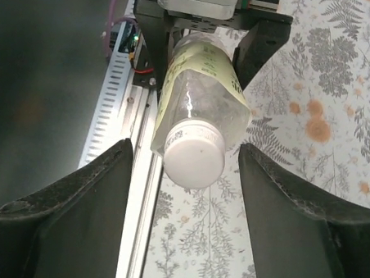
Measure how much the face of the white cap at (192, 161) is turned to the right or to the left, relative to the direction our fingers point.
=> Right by 3°
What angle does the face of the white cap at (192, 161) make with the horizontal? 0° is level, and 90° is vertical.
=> 45°
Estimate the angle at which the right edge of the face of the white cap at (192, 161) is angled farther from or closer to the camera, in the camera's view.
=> Farther by 4°
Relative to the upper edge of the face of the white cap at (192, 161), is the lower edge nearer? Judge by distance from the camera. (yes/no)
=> No
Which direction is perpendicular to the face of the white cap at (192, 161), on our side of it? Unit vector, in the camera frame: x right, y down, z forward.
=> x=0.03, y=0.47, z=-0.88
